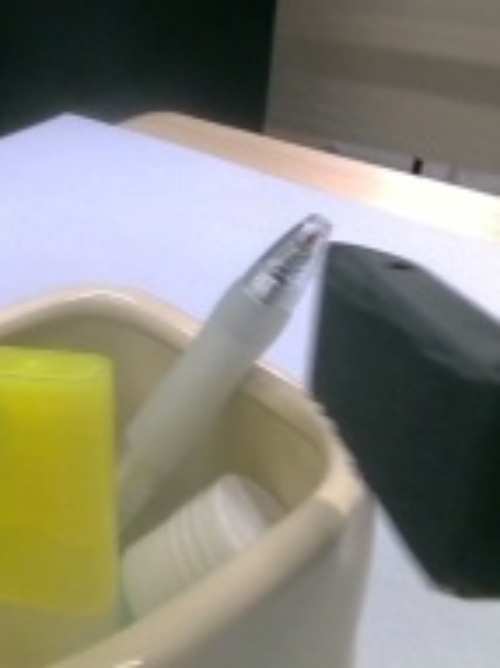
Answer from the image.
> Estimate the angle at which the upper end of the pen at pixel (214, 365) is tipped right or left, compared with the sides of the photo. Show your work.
Ends: upper (323, 219); lower (105, 510)
Result: Right by 37 degrees.
